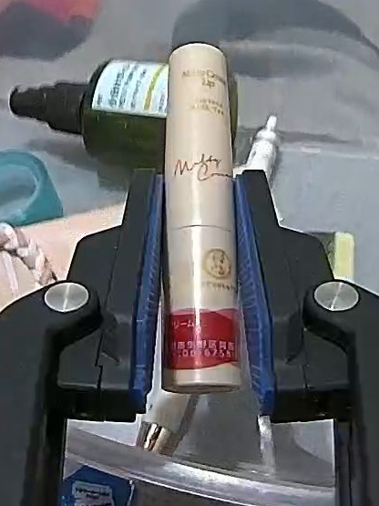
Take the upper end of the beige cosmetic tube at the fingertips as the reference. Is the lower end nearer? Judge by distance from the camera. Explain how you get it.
Ends: lower <201, 393>; upper <200, 44>
Axis, upper to lower (right, down, forward): x=-0.01, y=0.94, z=-0.34
Result: yes

